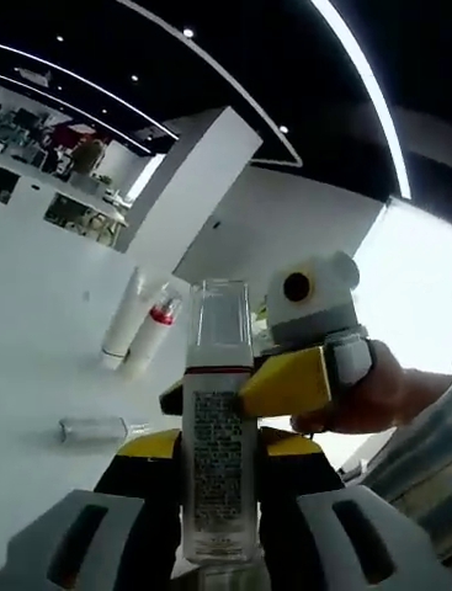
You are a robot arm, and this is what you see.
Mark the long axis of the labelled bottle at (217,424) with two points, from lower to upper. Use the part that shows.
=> (217,564) and (217,280)
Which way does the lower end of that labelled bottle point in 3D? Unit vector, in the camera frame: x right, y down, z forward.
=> [0.02, 0.78, -0.62]
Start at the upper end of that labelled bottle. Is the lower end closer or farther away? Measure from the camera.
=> Closer.
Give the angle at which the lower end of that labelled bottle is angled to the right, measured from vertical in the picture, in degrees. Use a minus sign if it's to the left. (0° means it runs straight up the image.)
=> 0
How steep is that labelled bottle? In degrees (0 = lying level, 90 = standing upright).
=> 33°.
